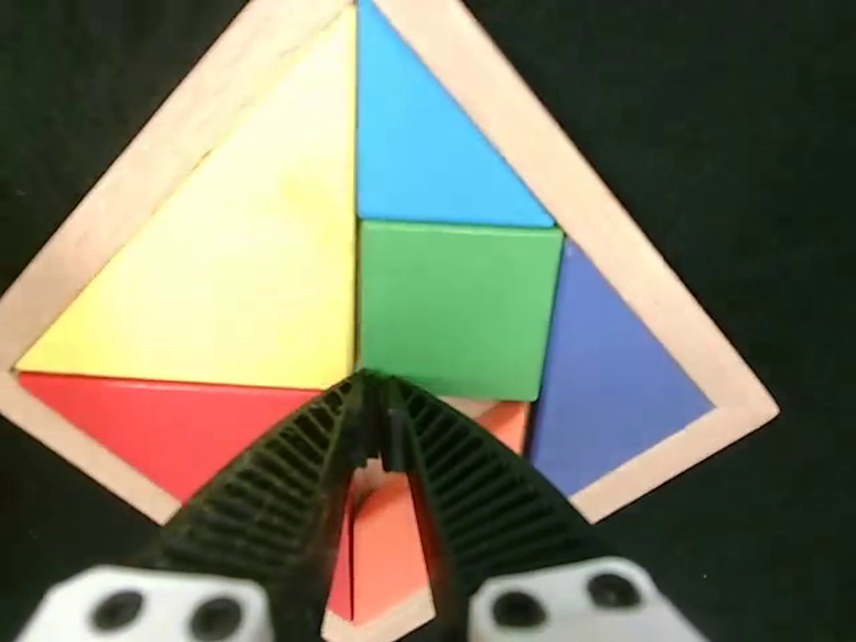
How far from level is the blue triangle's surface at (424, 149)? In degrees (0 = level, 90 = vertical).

1°

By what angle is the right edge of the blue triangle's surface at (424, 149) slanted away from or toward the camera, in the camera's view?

0°

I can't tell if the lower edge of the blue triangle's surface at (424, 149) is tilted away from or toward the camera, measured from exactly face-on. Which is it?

Away

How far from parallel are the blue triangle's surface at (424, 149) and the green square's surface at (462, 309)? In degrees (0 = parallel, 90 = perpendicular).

0°

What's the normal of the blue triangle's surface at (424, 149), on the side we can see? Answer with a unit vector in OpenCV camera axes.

(0.01, 0.47, -0.88)

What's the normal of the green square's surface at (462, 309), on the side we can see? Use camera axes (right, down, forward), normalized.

(0.01, 0.47, -0.88)

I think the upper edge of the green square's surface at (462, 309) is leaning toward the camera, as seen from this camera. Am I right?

Yes

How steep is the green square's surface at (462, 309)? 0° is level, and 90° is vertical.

1°

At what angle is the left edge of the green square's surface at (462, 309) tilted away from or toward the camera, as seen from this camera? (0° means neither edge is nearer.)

Toward by 4°

